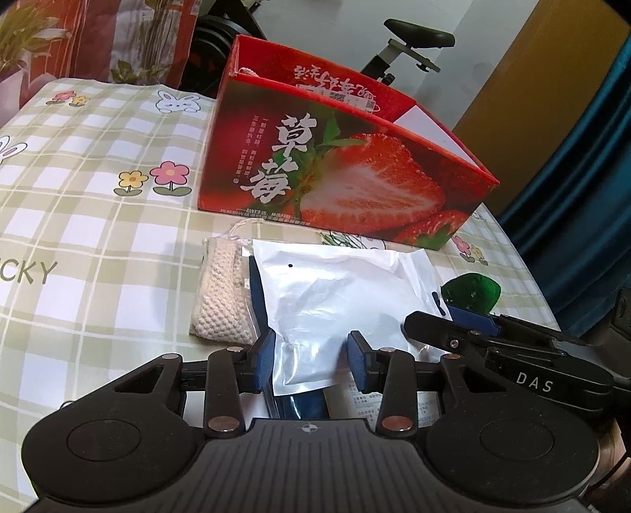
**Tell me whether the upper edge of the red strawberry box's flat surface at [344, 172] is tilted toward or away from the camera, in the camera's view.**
toward the camera

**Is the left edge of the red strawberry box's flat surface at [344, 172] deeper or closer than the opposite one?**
closer

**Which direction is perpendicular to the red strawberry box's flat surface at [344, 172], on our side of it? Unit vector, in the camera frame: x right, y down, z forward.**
x=0.18, y=0.77, z=-0.61

